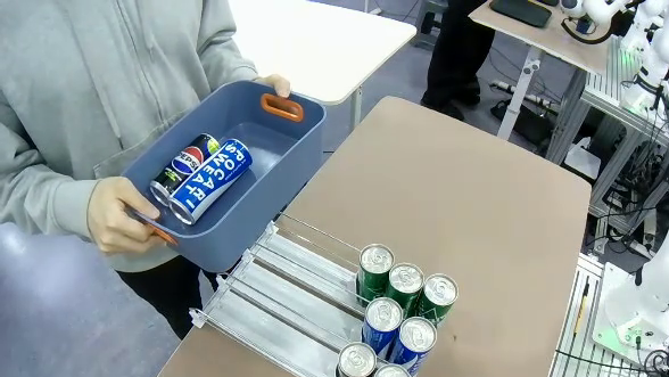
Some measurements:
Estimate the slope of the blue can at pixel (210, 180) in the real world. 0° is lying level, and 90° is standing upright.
2 degrees
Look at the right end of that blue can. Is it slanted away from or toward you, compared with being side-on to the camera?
Away from me
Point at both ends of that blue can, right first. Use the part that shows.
(245, 146) and (175, 215)
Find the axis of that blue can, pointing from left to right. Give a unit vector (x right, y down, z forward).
(0.56, -0.63, 0.53)
